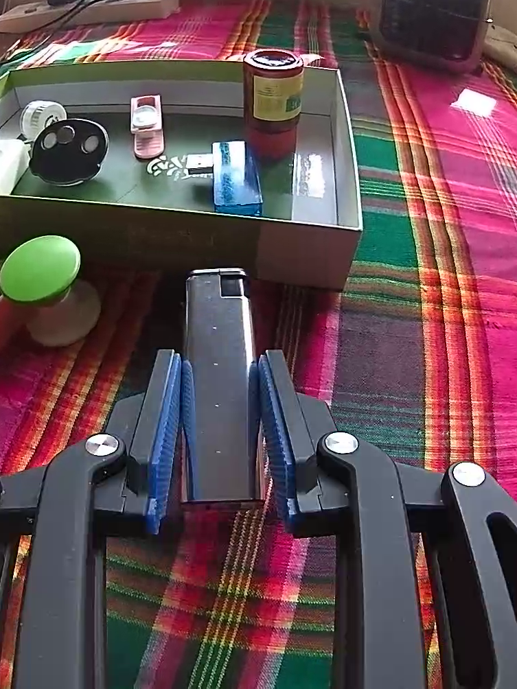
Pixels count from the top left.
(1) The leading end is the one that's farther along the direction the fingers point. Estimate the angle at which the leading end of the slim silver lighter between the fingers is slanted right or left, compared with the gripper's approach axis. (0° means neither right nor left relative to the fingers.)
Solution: Left by 1 degree.
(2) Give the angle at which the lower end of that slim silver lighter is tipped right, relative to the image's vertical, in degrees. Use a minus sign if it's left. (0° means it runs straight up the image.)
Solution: 1
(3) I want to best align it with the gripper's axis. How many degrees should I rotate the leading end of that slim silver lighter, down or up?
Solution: Turn it down by 36 degrees.
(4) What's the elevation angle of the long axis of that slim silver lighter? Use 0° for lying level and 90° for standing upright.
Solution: 3 degrees.
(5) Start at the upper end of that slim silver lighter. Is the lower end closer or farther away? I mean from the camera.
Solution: Closer.
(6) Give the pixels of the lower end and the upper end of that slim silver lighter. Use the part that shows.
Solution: [220, 504] and [216, 268]
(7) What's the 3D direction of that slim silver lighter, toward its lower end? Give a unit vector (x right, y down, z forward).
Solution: (0.07, 0.89, -0.45)
